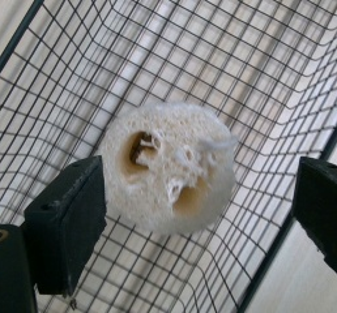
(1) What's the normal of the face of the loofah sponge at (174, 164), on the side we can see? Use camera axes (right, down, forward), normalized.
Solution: (-0.15, 0.17, -0.97)
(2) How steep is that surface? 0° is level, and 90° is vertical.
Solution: 14°
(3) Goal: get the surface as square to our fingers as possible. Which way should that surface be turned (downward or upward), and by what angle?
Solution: turn it downward by 8°
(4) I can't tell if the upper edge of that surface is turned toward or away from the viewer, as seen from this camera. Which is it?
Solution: toward the viewer
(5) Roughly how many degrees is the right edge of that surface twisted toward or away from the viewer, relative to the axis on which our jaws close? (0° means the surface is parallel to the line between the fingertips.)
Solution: toward the viewer by 7°
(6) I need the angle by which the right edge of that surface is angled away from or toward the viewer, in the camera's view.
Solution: toward the viewer by 8°
